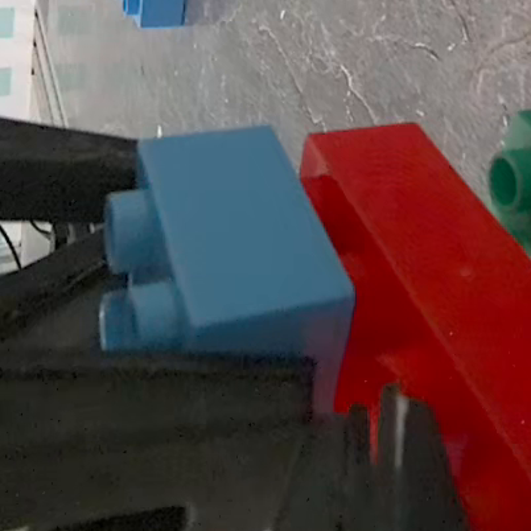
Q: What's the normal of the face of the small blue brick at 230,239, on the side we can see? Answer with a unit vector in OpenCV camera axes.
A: (0.00, -0.67, -0.74)
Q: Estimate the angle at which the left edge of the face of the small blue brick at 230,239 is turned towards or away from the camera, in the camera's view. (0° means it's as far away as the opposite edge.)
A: Away from the camera by 2°
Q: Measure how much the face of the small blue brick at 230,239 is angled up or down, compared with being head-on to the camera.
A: Up by 44°
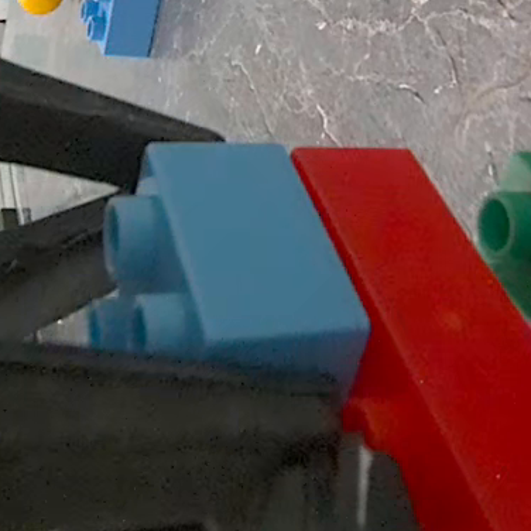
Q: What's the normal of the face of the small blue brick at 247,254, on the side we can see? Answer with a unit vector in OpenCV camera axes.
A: (0.16, -0.71, -0.68)
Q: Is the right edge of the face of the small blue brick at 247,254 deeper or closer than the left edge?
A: Deeper
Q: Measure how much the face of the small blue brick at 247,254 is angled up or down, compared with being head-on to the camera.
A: Up by 47°
